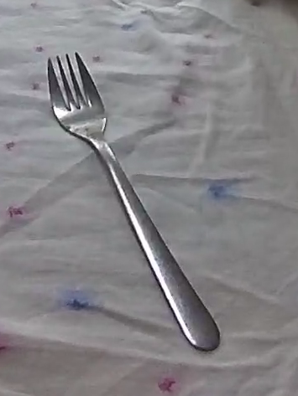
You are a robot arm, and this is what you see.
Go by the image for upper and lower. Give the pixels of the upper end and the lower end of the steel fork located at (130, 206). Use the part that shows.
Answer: (56, 55) and (214, 349)
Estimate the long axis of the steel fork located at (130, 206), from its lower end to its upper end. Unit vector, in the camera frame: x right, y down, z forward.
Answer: (-0.39, -0.71, 0.59)
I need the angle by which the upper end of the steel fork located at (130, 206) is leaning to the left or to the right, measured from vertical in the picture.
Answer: 28 deg to the left
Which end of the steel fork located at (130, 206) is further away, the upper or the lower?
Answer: the upper end
